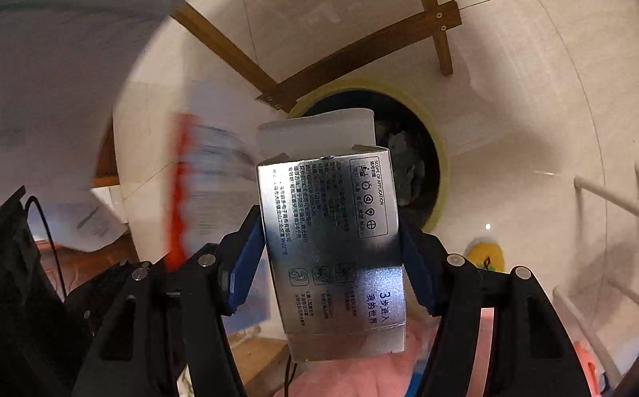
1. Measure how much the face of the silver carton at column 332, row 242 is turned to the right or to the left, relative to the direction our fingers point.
Right by 2 degrees.
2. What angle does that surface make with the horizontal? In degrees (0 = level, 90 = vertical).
28 degrees.
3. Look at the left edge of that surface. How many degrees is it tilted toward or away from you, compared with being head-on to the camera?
Toward by 3 degrees.
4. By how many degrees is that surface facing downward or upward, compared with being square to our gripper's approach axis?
Up by 25 degrees.
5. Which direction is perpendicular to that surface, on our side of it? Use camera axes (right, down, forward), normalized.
(0.00, 0.02, -1.00)
